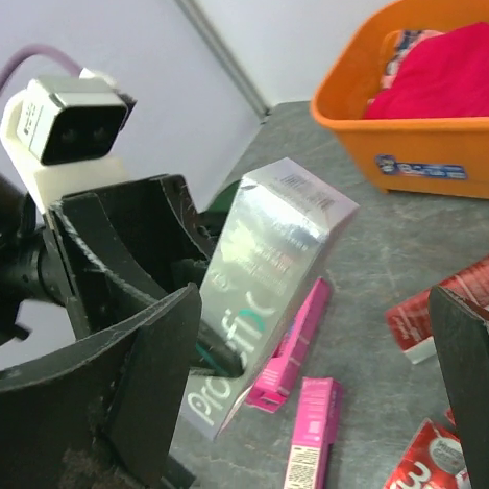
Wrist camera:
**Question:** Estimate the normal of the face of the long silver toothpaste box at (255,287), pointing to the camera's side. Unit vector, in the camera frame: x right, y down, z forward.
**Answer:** x=-0.56, y=0.34, z=-0.75

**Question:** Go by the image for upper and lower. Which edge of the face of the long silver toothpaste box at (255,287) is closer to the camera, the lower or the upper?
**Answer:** the upper edge

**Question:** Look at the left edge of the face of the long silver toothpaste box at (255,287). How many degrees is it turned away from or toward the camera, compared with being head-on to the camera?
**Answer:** away from the camera by 37°

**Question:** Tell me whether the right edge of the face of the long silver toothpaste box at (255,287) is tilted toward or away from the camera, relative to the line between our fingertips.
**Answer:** toward the camera

